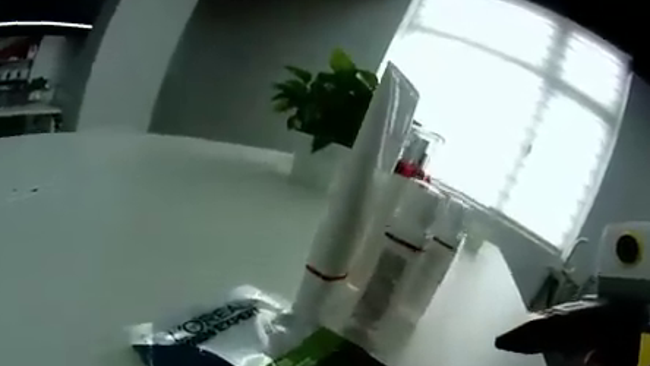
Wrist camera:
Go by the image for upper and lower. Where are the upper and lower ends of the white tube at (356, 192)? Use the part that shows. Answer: (408, 70) and (306, 317)
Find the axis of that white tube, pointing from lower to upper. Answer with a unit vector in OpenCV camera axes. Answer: x=0.35, y=-0.93, z=-0.10
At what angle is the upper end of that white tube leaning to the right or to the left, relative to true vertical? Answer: 0 degrees
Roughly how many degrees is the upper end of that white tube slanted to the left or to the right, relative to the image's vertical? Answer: right by 22 degrees
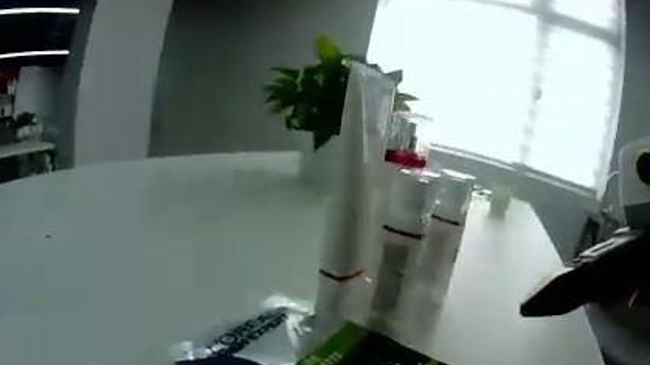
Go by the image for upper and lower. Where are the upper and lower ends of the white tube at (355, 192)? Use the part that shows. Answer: (374, 65) and (336, 320)
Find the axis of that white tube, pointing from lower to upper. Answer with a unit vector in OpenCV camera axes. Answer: x=0.12, y=-0.98, z=-0.14
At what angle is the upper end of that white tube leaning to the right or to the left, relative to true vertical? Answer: left by 1 degree
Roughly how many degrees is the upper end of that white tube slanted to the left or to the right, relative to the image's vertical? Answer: right by 8 degrees
